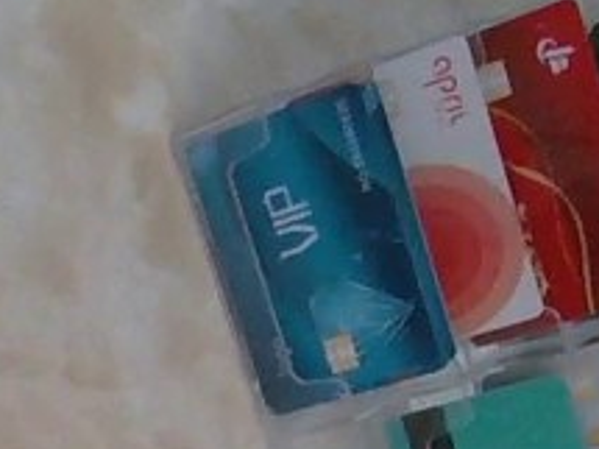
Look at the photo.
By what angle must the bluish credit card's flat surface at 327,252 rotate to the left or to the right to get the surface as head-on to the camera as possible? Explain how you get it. Normal (right, down, forward): x=-0.11, y=0.04, z=-0.99
Result: turn it to the right by 5 degrees
